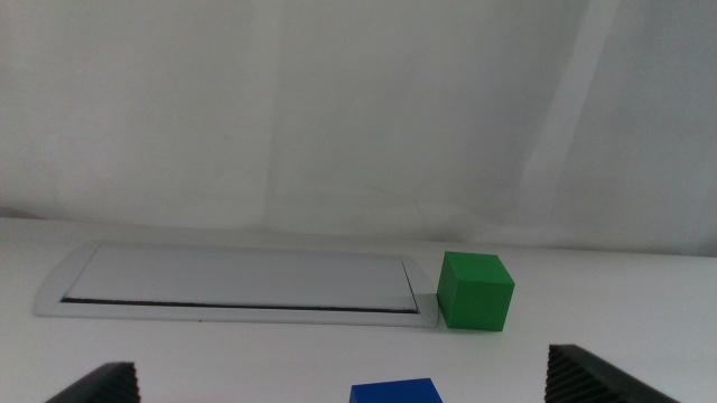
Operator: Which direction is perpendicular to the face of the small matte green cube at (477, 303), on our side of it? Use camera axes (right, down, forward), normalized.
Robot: (0.05, 0.40, -0.91)
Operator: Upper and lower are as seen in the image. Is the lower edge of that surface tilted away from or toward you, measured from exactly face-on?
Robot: Away.
